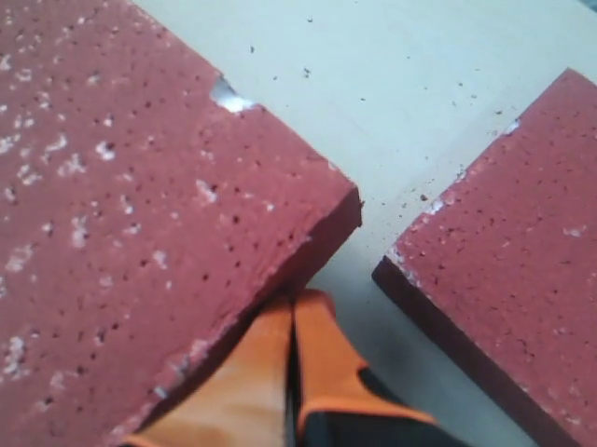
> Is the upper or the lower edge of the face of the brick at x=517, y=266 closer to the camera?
The lower edge
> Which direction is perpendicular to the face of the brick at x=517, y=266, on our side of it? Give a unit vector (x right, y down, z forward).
(-0.04, -0.30, -0.95)
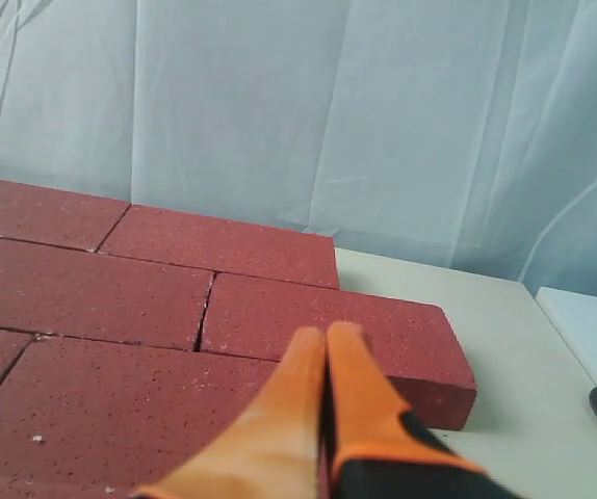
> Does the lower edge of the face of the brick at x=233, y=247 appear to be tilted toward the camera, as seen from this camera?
Yes
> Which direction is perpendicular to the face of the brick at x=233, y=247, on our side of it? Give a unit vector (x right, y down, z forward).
(0.20, -0.86, -0.48)
